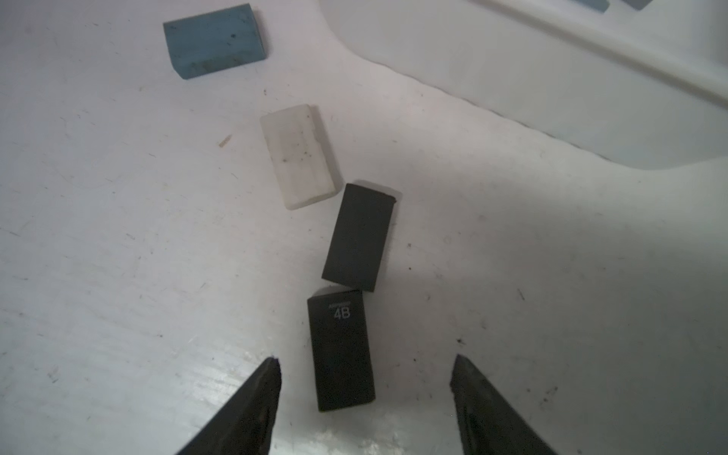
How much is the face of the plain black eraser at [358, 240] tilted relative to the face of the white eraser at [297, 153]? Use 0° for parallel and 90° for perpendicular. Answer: 2 degrees
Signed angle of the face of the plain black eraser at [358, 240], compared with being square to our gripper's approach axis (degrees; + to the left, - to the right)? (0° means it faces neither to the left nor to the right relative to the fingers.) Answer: -6
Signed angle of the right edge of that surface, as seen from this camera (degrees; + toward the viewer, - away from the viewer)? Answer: -3
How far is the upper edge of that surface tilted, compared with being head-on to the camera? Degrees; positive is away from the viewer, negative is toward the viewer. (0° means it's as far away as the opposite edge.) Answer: 5
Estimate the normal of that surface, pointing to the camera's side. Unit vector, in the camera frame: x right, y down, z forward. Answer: x=0.08, y=-0.13, z=-0.99
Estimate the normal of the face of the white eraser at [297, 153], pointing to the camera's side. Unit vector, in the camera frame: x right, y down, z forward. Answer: x=0.05, y=-0.14, z=-0.99
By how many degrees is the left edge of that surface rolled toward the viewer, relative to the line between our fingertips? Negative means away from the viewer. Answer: 3
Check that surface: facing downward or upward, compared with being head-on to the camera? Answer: Up
